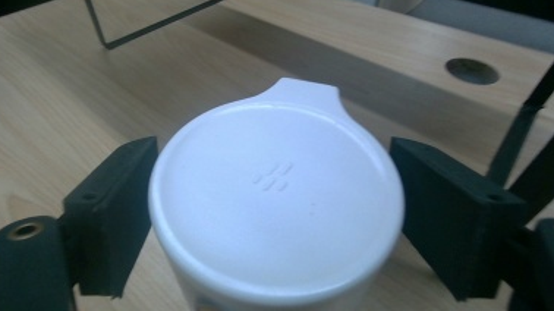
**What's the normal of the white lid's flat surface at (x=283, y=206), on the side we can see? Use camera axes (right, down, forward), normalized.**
x=0.06, y=-0.63, z=-0.78

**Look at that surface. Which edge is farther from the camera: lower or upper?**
upper

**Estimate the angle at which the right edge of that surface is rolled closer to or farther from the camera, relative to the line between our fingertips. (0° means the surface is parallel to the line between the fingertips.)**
closer by 2 degrees

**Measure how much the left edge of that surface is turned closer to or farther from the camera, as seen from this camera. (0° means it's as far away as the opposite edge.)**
closer by 5 degrees

